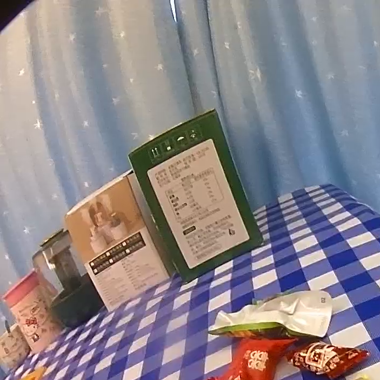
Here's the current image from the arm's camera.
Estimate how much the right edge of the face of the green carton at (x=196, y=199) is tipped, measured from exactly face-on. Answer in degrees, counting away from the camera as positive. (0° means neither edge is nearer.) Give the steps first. Normal (right, down, forward): [-0.08, 0.12, -0.99]
Result: -4
